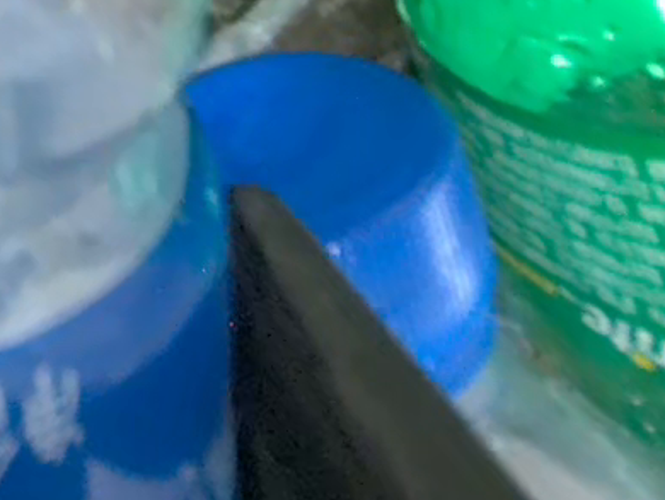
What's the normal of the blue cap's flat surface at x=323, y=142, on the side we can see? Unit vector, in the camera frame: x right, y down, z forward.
(0.08, -0.62, -0.78)
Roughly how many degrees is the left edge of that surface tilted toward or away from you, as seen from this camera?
Toward me by 6°.
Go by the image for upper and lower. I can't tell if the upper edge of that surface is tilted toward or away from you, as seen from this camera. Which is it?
Away from me.
